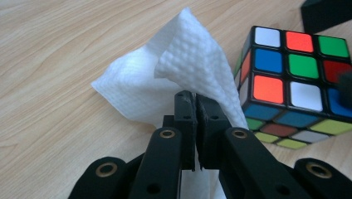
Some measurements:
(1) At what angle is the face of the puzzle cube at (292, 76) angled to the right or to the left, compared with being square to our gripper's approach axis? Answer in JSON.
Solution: {"direction": "left", "degrees": 4}
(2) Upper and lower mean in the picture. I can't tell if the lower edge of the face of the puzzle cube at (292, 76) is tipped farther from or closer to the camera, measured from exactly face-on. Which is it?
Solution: closer
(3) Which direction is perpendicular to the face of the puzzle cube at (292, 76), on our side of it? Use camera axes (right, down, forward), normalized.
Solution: [-0.05, -0.44, -0.90]
